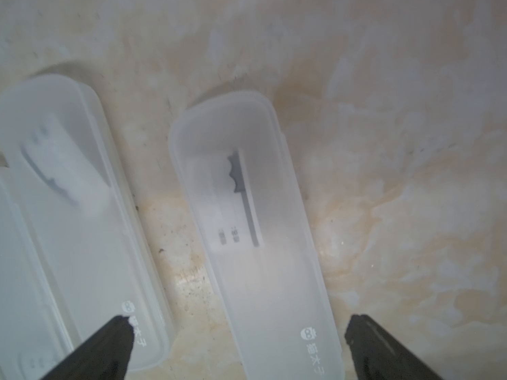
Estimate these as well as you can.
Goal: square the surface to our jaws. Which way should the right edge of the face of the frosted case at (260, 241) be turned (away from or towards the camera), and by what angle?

turn it 5° away from the camera

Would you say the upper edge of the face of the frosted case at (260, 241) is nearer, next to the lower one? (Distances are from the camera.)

yes

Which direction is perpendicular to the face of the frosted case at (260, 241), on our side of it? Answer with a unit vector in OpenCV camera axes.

x=-0.05, y=0.21, z=-0.98

